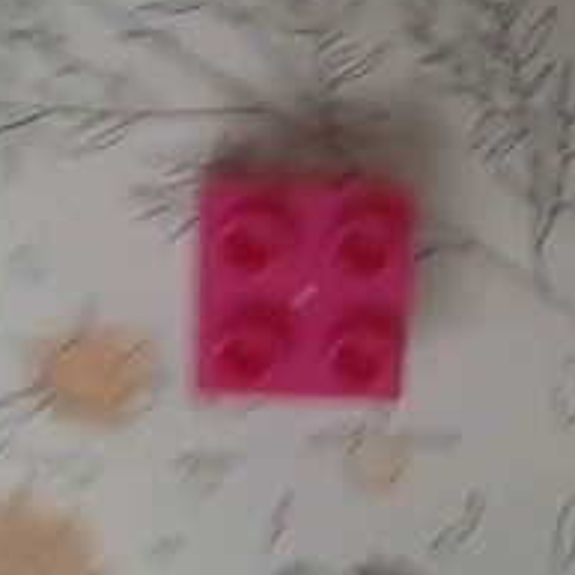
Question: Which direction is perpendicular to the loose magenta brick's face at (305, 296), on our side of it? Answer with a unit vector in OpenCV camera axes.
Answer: x=0.05, y=0.24, z=-0.97

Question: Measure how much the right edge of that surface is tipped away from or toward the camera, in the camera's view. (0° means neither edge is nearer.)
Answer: Away from the camera by 4°.

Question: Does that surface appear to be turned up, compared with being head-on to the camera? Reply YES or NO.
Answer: NO

